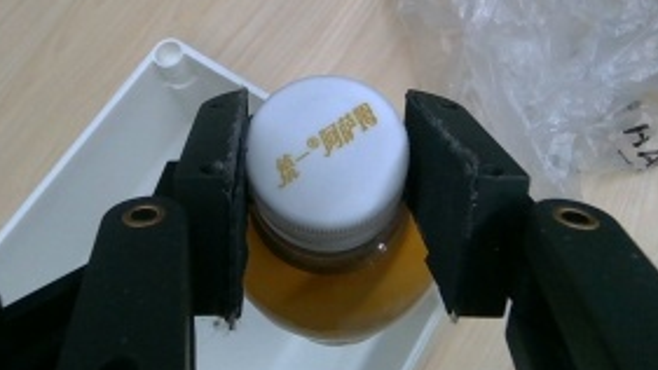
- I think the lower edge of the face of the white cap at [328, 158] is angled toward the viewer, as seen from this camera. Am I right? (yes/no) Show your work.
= Normal (right, down, forward): (0.02, -0.34, -0.94)
Result: yes
